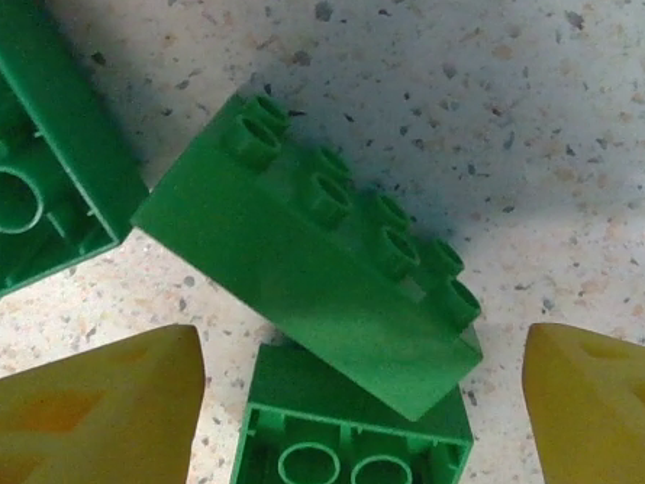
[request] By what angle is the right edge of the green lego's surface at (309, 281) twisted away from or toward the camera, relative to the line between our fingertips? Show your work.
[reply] Normal (right, down, forward): x=-0.01, y=0.47, z=-0.88
Line between the fingertips: x=1.00, y=0.00, z=-0.07
Result: 3 degrees away
